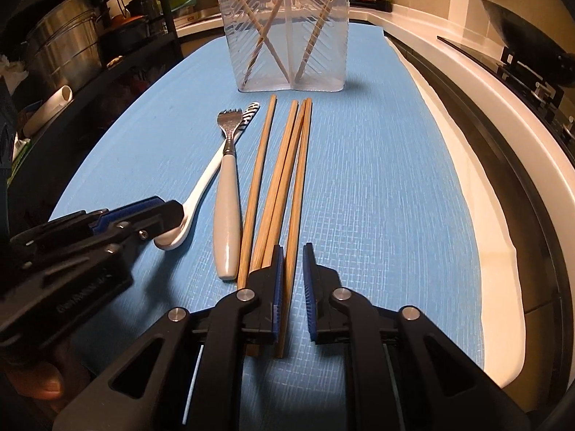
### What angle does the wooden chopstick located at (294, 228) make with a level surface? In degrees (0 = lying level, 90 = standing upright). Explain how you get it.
Ends: upper (308, 98); lower (278, 357)
Axis, lower to upper (right, down, forward): x=0.12, y=-0.84, z=0.53
Up: x=-0.08, y=-0.54, z=-0.84
Result: 0 degrees

